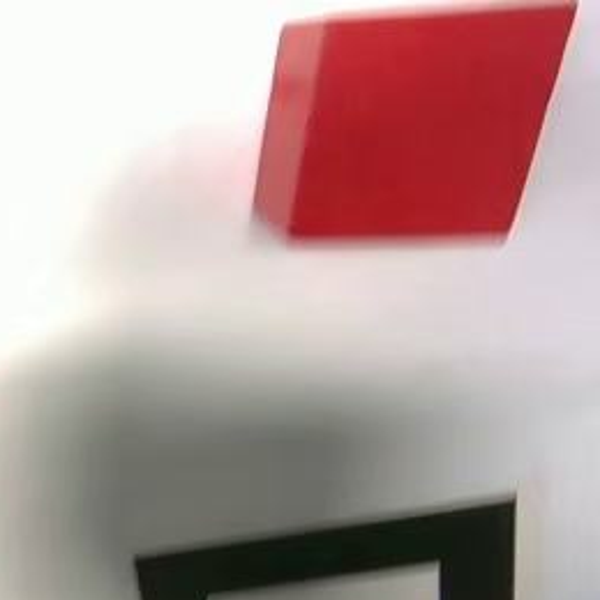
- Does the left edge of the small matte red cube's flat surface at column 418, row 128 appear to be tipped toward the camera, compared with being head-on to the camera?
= yes
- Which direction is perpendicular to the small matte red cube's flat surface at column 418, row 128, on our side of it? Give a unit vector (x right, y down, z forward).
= (0.23, 0.25, -0.94)
